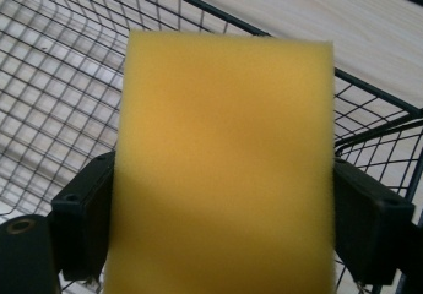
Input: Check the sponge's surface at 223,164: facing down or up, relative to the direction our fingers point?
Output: up
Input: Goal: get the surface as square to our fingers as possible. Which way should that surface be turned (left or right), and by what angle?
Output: turn it 1° left
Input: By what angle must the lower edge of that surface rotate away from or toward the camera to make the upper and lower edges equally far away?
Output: turn it 1° away from the camera
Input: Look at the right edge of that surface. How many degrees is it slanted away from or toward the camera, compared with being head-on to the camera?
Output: 8° away
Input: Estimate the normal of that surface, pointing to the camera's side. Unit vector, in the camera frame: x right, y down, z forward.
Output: [0.10, -0.08, -0.99]
